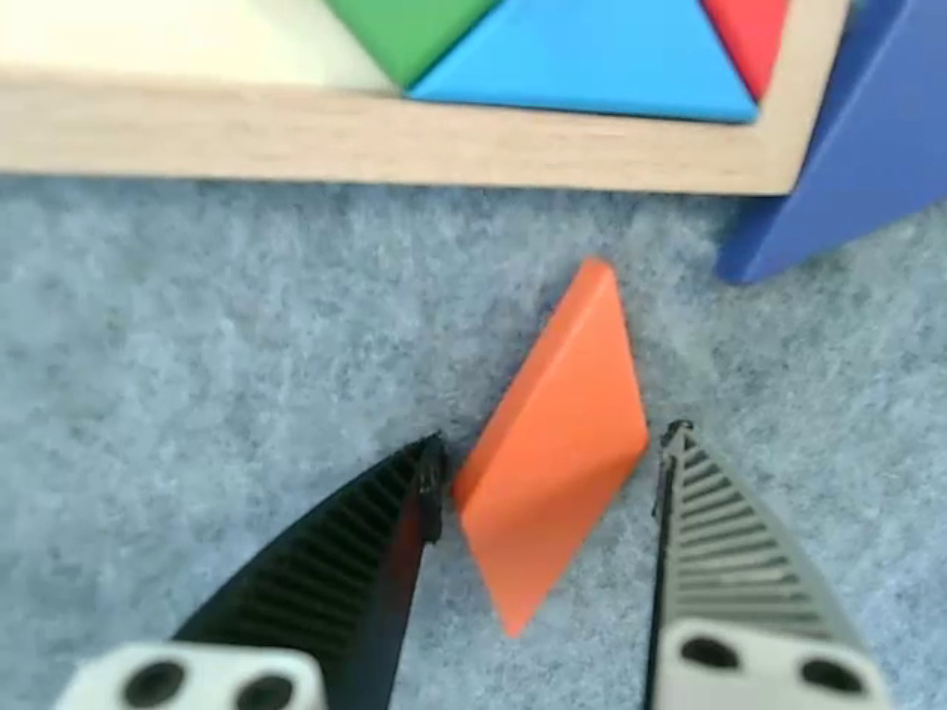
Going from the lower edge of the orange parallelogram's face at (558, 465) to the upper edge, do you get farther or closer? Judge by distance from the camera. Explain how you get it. Normal (right, down, forward): (0.25, 0.46, -0.85)
Result: Closer.
